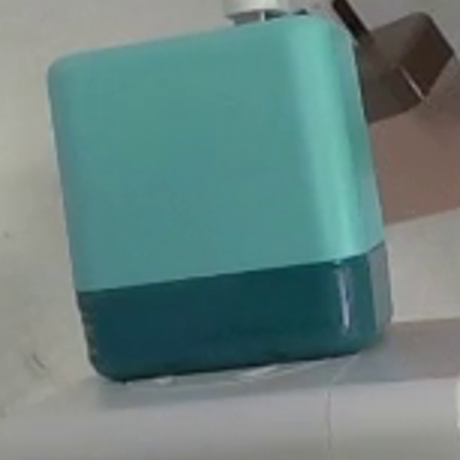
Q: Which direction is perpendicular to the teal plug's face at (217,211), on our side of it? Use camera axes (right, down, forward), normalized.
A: (-0.25, -0.03, -0.97)
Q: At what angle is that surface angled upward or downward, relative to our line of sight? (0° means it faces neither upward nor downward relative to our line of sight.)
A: 3 deg upward
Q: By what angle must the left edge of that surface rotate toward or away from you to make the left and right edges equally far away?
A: turn it 15 deg toward me
